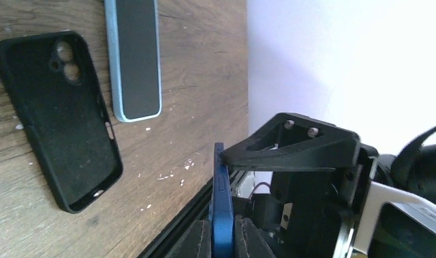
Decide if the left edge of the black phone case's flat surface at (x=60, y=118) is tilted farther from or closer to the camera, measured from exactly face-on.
Closer
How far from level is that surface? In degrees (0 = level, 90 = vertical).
1°
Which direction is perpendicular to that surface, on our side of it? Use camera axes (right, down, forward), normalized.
(0.93, 0.04, -0.37)
